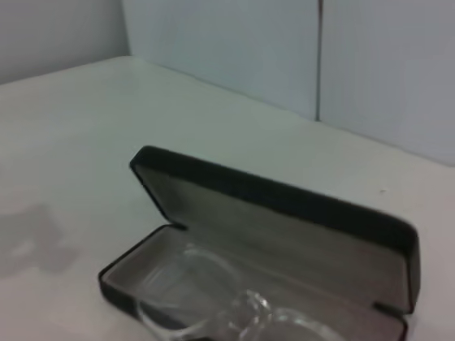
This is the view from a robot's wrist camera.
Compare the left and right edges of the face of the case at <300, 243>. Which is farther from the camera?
The left edge.
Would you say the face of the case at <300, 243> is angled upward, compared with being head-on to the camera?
Nope.
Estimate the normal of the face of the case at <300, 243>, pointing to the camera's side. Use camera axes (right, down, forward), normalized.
x=-0.49, y=0.75, z=-0.45
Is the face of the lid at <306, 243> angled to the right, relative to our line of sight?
Nope.
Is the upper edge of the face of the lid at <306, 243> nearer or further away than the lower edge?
Nearer.
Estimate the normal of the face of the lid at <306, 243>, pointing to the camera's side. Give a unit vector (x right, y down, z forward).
x=-0.49, y=0.76, z=-0.43
